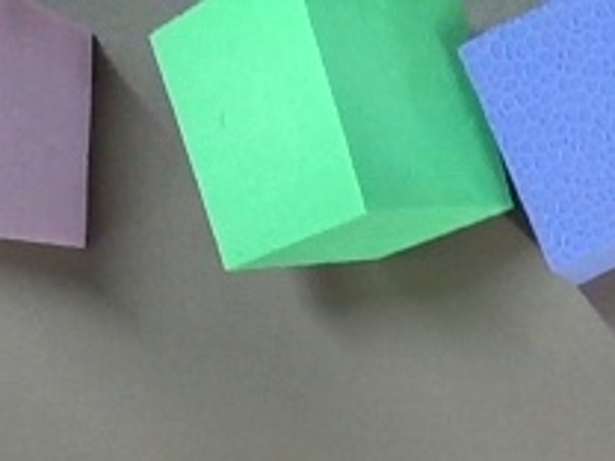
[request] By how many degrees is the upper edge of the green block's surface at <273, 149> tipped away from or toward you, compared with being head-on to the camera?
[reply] 3° toward me.
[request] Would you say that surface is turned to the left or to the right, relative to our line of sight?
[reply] To the left.
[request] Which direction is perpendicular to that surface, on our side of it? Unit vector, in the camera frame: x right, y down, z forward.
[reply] [-0.72, 0.07, -0.69]
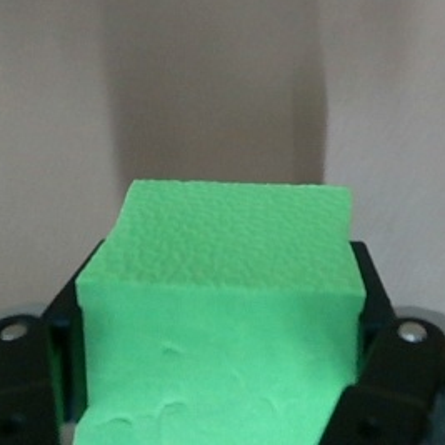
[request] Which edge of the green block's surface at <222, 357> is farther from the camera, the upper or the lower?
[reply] The lower edge.
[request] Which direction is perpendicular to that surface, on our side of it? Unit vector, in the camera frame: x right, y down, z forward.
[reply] [-0.09, 0.35, -0.93]
